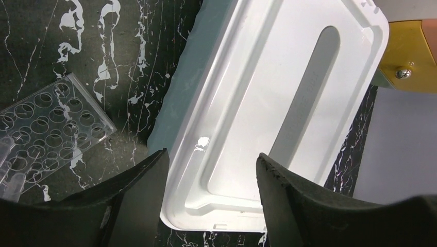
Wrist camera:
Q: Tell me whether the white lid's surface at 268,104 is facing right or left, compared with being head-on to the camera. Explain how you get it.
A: Normal (right, down, forward): (0.51, 0.25, -0.82)
Result: right
